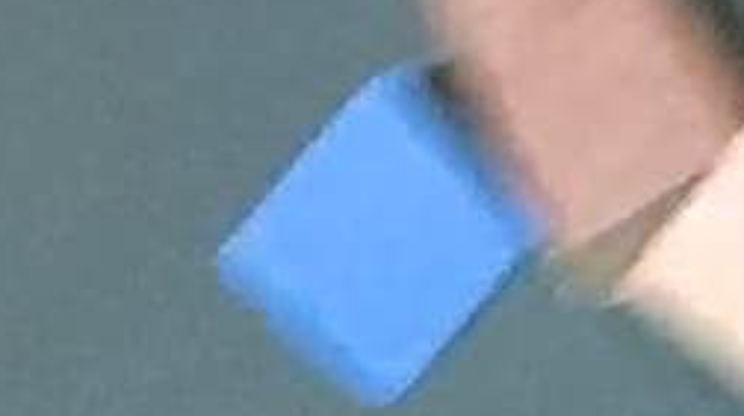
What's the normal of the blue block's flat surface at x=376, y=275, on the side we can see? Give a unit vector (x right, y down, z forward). x=0.03, y=0.09, z=-1.00
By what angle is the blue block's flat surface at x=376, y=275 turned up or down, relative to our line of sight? 7 degrees down.
